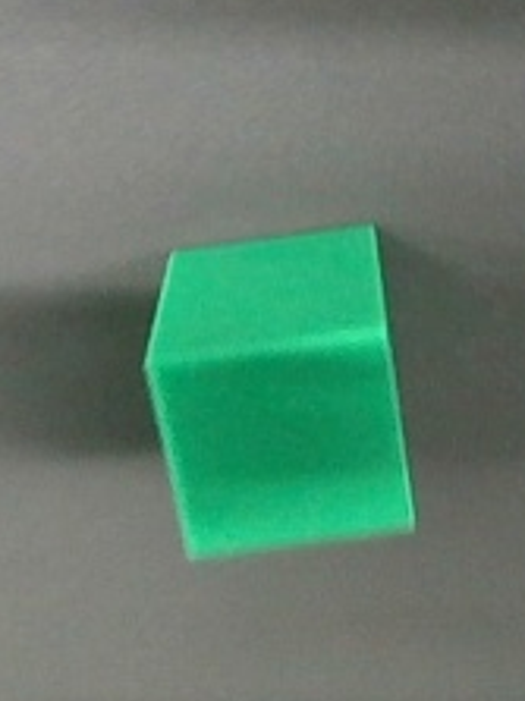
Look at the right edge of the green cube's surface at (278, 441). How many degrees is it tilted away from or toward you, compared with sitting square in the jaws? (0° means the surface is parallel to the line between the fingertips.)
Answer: 2° away from me
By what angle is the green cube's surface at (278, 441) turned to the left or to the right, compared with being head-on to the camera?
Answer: 0°
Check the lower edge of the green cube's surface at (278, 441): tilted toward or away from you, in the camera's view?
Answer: Away from me
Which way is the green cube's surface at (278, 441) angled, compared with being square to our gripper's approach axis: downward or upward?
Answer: Downward
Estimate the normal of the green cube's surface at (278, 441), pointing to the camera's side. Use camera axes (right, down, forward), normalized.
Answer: [-0.02, 0.52, -0.86]
